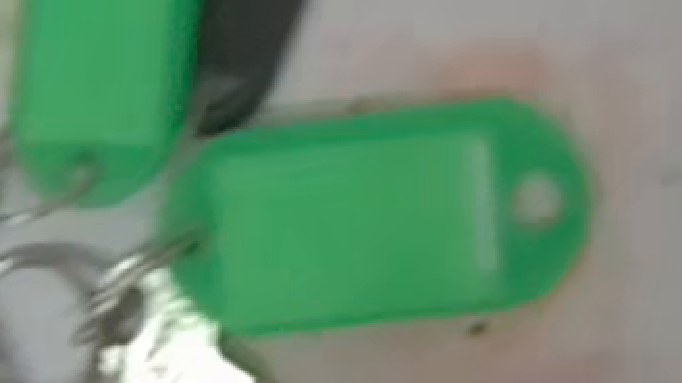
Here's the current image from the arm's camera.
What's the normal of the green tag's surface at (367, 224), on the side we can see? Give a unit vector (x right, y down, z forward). [-0.13, -0.01, -0.99]
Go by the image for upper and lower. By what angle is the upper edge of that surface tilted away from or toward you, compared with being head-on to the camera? 0°
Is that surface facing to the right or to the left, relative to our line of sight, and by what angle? left by 6°
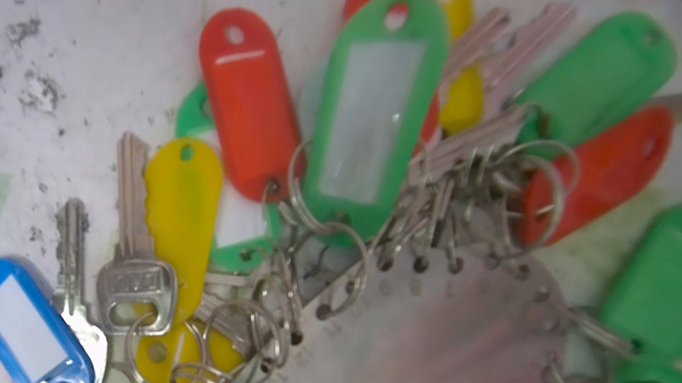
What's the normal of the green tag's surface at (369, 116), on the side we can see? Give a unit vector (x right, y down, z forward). [0.05, 0.10, -0.99]
